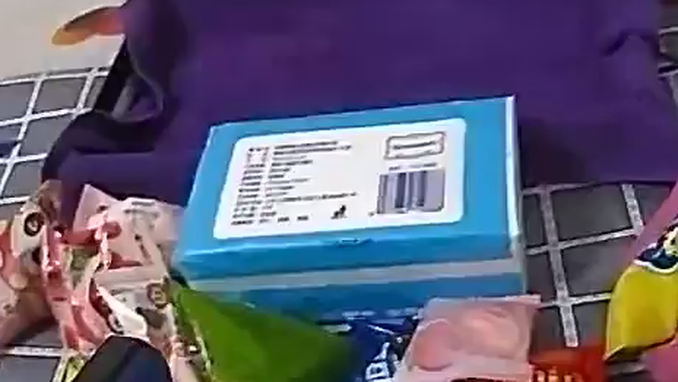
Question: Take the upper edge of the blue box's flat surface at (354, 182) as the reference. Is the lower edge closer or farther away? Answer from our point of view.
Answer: closer

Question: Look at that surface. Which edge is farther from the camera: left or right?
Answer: the left edge

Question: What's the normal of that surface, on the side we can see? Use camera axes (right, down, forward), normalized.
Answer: [-0.24, -0.67, -0.71]

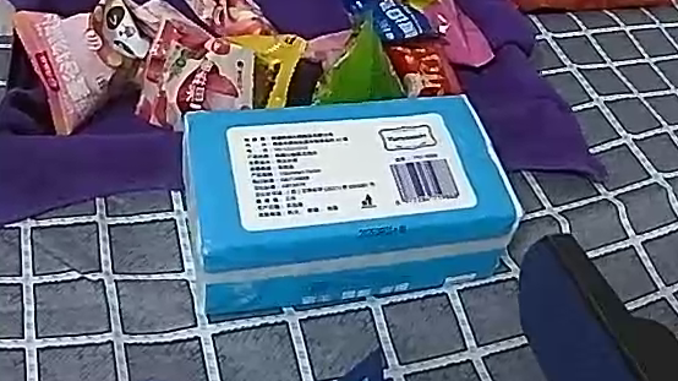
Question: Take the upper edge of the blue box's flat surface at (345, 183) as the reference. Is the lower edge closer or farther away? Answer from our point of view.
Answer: closer

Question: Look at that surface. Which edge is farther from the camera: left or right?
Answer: the right edge

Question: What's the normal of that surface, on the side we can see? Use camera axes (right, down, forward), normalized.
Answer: [0.14, -0.62, -0.77]

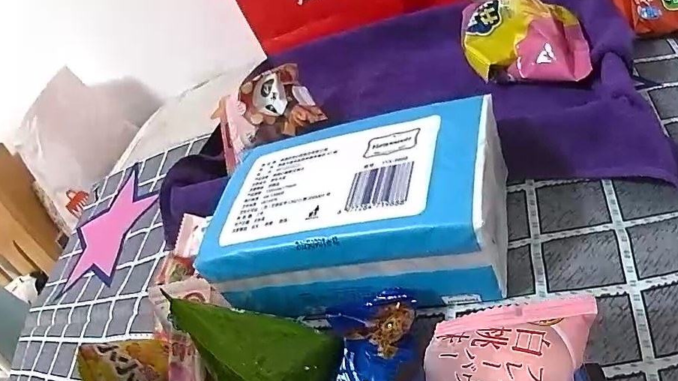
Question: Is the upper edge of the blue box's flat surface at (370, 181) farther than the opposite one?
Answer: yes

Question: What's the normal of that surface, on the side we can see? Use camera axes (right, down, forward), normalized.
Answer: [-0.45, -0.66, -0.60]

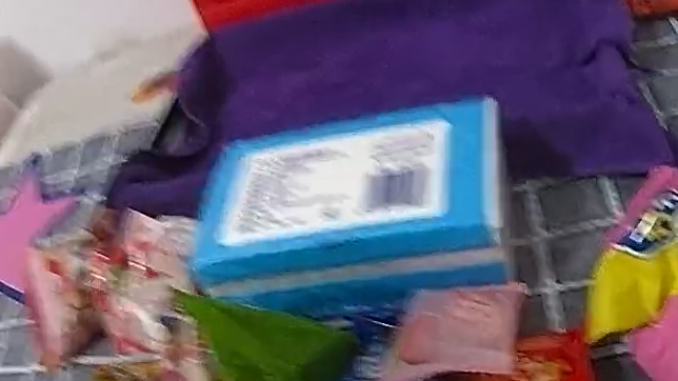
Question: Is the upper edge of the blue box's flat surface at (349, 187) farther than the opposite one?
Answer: yes

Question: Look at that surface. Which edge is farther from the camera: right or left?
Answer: the left edge

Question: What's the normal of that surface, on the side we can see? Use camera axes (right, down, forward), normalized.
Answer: [-0.35, -0.67, -0.66]

